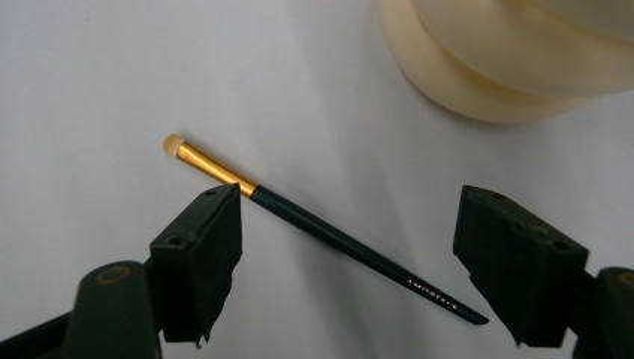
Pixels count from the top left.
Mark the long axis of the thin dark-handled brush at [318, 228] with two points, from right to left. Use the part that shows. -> [486, 324] and [164, 139]
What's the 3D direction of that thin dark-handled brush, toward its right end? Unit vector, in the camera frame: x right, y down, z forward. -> x=0.87, y=0.50, z=-0.02
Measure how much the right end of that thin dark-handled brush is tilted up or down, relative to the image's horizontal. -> down by 30 deg
